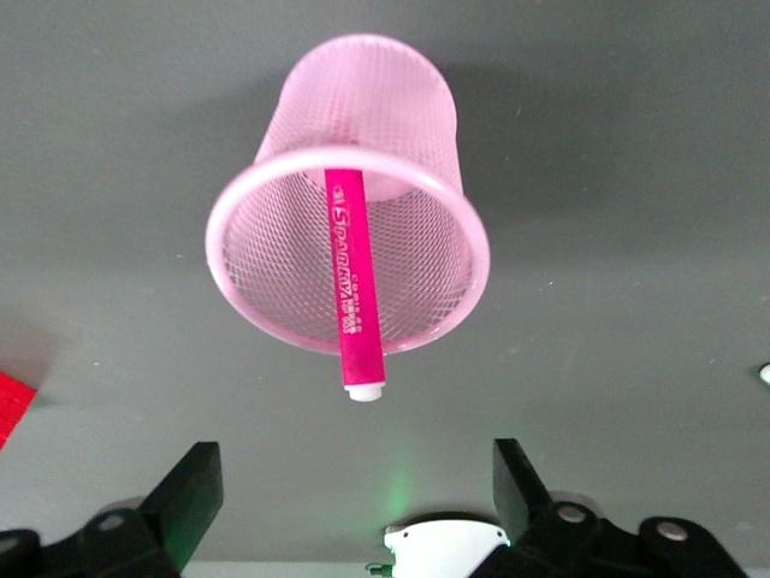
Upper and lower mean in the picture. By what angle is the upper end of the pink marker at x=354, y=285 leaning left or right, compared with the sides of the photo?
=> 5 degrees left
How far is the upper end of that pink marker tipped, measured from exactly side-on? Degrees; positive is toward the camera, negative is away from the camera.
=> -4
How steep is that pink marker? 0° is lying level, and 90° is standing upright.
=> 48 degrees
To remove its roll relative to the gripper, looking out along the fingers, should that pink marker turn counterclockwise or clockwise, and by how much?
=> turn it 5 degrees clockwise
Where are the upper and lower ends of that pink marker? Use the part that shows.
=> x=343, y=167 and x=365, y=401
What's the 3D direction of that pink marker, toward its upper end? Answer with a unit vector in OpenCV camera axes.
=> [-0.10, -0.99, 0.05]
